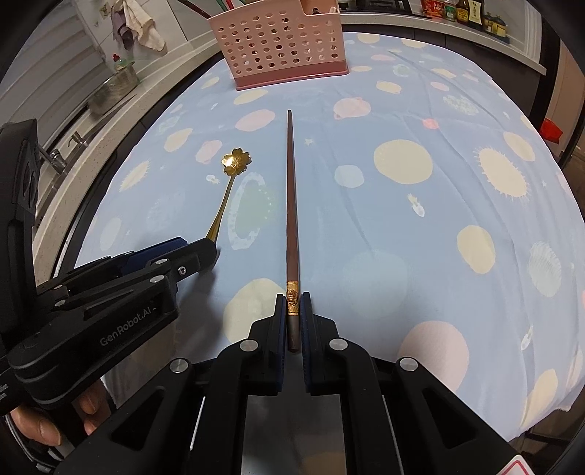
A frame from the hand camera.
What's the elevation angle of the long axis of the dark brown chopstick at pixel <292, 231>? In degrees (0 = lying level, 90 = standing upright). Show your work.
Ends: upper <289, 109>; lower <294, 352>
Axis, lower to upper (right, down, forward): (-0.02, -0.85, 0.53)
Up: (-0.22, -0.47, -0.85)
Result: 3°
